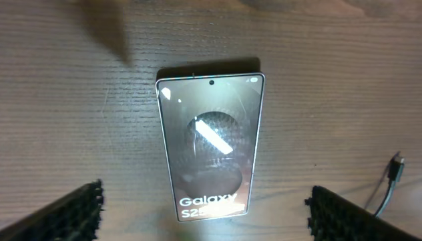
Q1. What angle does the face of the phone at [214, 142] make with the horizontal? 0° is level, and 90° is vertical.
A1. 2 deg

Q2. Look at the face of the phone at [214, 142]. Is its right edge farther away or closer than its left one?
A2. farther away

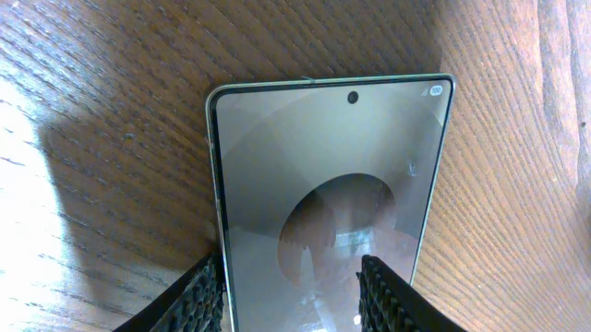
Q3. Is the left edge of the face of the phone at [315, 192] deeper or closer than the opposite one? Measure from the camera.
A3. closer

